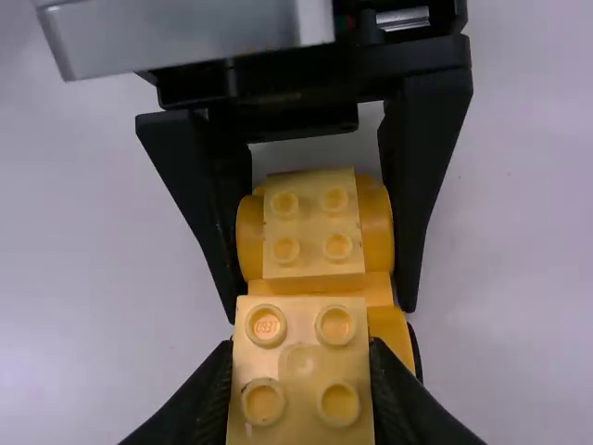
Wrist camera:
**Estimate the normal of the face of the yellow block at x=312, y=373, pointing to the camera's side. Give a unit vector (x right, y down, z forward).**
[-0.07, -0.51, -0.86]

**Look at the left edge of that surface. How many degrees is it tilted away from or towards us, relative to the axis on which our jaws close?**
away by 3 degrees

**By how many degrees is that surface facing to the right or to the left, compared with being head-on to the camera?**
left by 2 degrees

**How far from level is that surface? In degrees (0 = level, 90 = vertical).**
4 degrees

